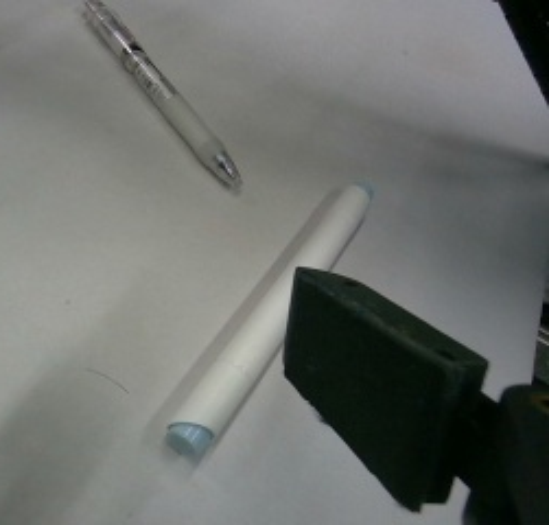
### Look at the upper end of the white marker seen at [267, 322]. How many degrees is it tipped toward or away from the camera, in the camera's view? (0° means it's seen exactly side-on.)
Away by 49 degrees

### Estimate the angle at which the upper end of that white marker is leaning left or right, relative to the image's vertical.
Right by 34 degrees

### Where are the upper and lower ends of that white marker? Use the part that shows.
[360, 182] and [179, 453]

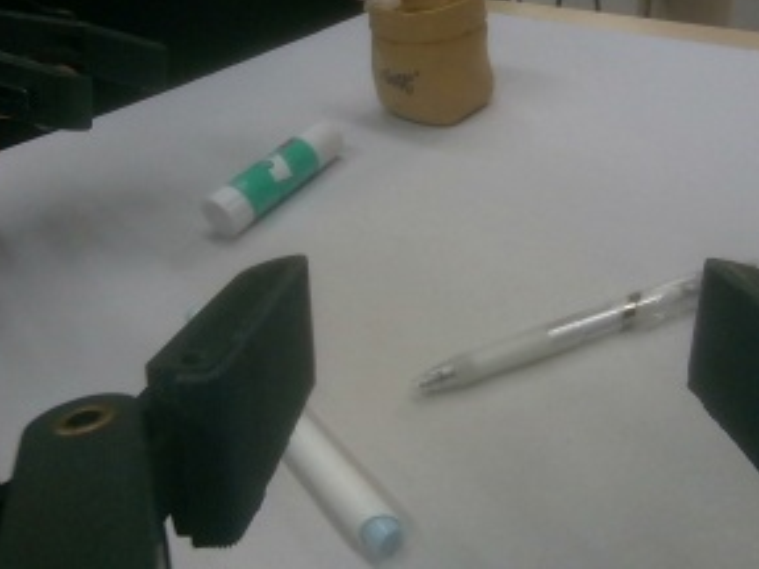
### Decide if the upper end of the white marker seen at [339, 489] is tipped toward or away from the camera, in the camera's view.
Away

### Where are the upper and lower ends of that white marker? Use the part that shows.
[287, 429] and [394, 551]

